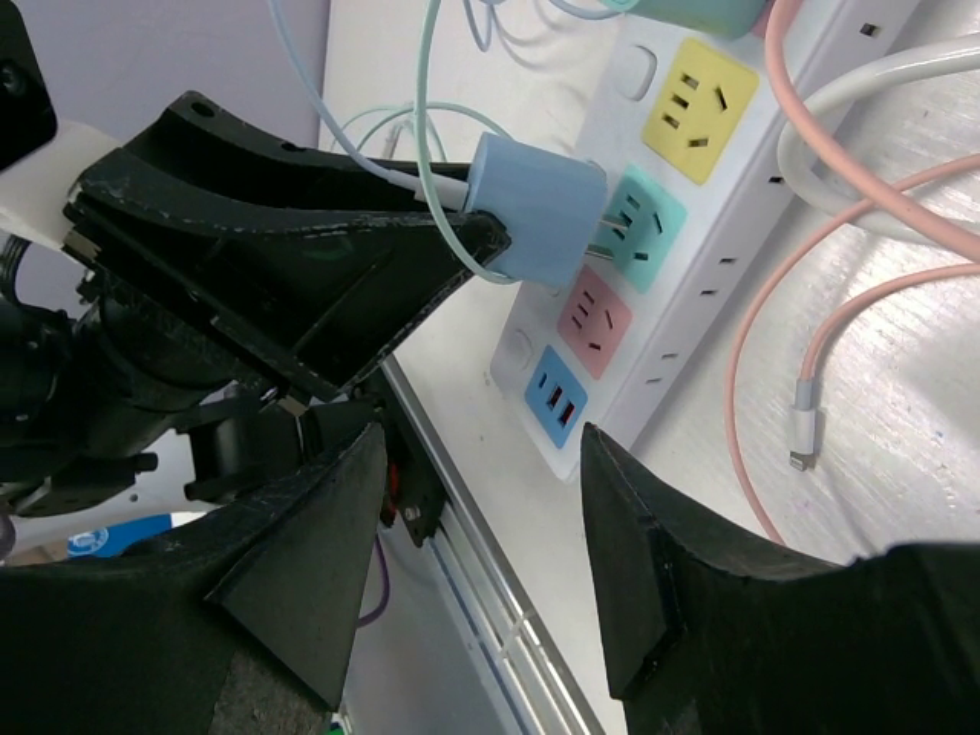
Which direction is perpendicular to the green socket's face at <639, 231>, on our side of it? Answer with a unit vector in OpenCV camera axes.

x=-0.86, y=0.11, z=-0.49

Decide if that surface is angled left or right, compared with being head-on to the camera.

left

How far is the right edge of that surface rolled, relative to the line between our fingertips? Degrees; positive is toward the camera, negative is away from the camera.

58

